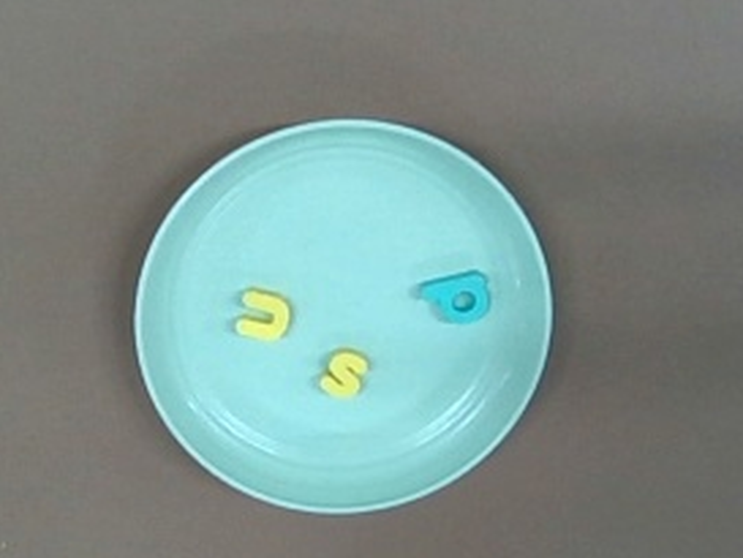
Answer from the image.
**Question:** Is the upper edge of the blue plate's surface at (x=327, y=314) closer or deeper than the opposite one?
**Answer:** closer

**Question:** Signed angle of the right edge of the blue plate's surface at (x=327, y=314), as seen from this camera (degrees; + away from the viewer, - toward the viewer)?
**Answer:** 2

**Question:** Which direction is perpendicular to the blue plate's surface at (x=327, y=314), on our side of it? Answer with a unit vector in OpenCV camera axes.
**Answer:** x=0.07, y=0.26, z=-0.96

